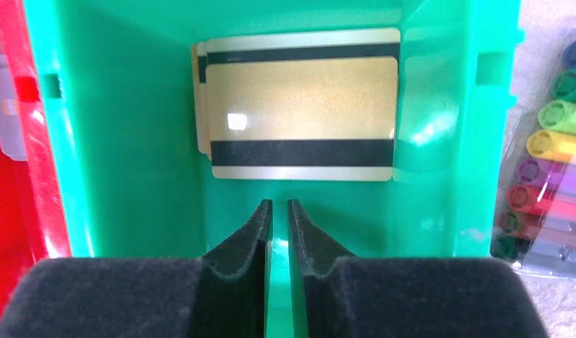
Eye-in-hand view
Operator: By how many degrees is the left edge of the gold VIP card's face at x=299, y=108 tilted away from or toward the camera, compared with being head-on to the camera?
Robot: away from the camera by 7°
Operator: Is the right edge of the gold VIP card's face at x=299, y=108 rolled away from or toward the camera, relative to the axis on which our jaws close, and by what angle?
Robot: toward the camera by 10°
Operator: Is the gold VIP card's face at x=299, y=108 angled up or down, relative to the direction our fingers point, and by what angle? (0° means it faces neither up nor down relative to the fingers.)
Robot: up by 40°
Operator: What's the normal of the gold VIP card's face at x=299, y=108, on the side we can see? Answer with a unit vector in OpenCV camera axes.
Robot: [-0.15, 0.18, -0.97]
